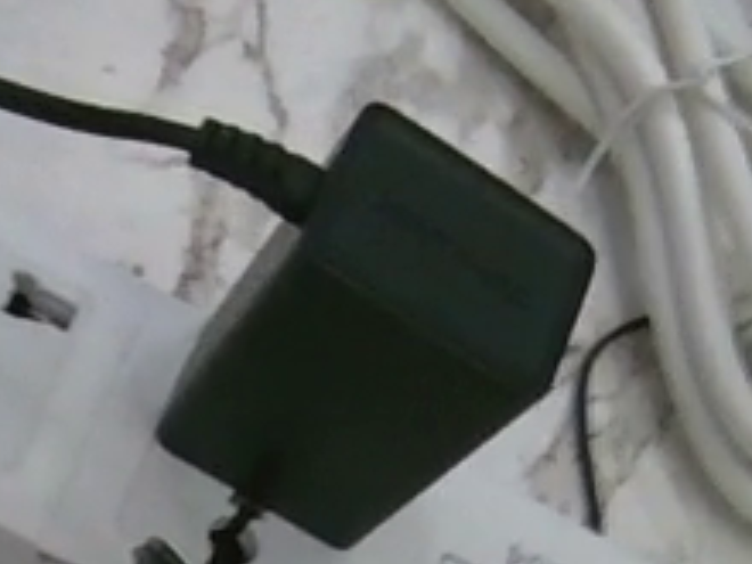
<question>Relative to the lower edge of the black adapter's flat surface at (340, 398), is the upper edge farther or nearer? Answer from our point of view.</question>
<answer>nearer</answer>
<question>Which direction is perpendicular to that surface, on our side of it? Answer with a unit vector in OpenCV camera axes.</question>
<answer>(-0.31, 0.65, -0.70)</answer>
